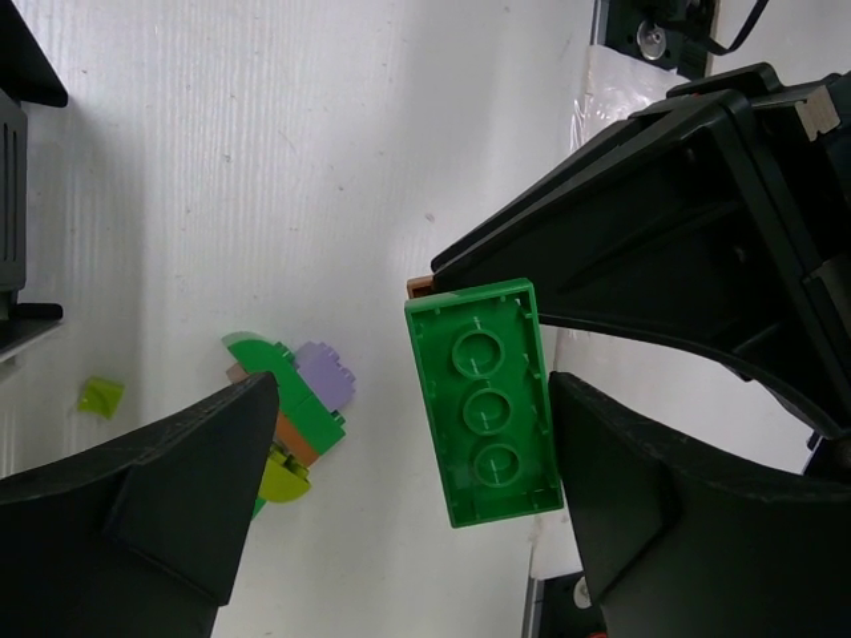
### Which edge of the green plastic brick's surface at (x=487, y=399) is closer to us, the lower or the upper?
the upper edge

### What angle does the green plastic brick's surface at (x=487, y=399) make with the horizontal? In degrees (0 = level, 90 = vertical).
30°

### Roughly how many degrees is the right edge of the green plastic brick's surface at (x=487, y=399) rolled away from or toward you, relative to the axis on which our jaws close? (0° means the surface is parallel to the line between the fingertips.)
toward me by 3°

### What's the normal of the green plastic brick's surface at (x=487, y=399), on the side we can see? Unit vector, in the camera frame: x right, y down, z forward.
x=-0.07, y=0.22, z=-0.97

